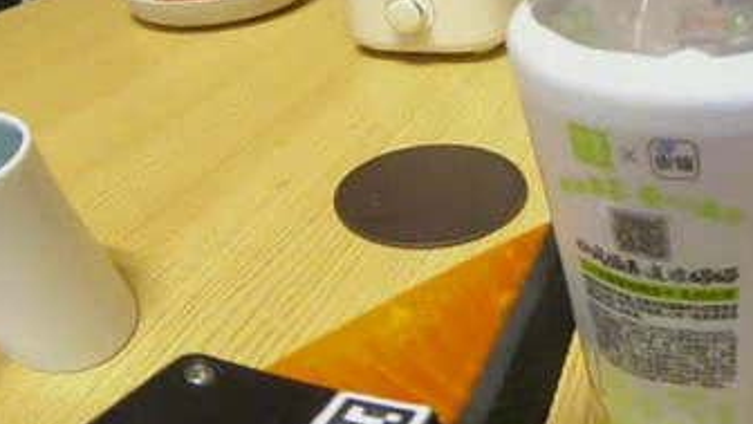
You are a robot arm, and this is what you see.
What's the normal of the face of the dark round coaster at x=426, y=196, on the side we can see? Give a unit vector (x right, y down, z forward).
[-0.22, -0.74, -0.63]

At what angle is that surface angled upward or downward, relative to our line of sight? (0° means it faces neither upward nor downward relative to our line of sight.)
up by 50 degrees

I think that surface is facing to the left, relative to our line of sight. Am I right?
yep

